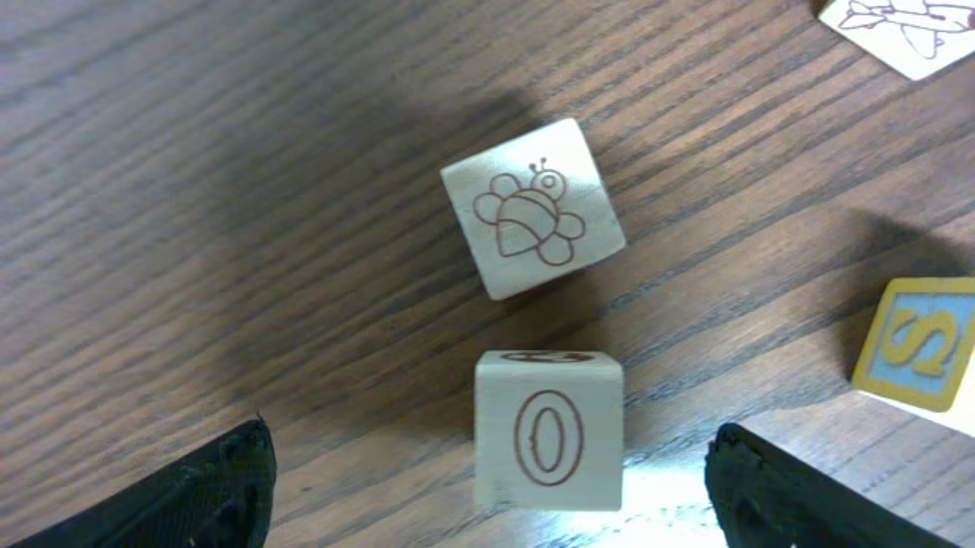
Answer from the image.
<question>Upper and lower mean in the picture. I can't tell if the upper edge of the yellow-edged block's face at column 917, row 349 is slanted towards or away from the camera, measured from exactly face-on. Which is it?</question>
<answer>Away</answer>
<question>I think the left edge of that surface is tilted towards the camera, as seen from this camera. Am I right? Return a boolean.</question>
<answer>False</answer>
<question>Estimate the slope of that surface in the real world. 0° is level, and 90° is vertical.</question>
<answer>89°</answer>
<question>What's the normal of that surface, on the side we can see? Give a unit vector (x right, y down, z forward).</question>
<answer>x=-0.94, y=-0.35, z=0.06</answer>
